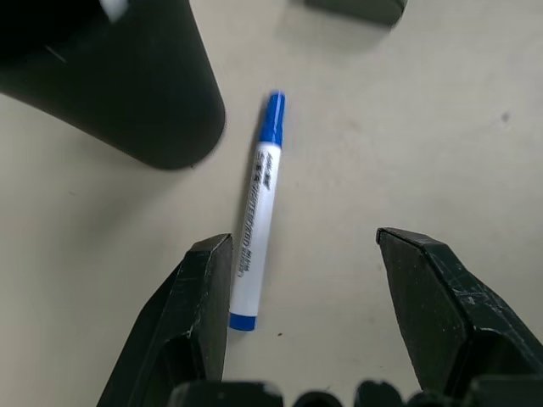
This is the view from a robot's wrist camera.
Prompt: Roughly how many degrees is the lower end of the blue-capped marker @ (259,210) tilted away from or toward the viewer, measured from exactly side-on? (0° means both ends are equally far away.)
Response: 2 deg toward the viewer.

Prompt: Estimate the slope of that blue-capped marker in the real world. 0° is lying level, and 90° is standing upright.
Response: 4 deg.

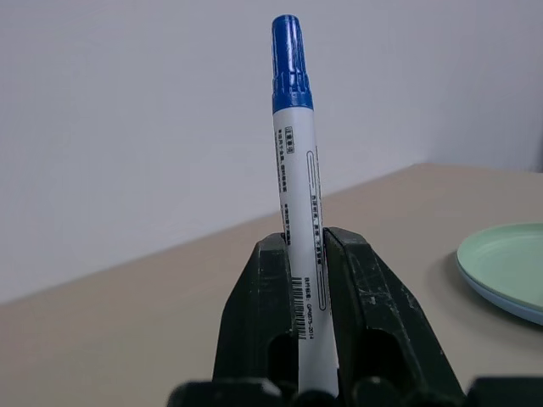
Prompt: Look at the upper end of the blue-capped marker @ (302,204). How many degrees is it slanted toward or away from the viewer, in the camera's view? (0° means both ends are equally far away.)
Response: 6 deg away from the viewer.

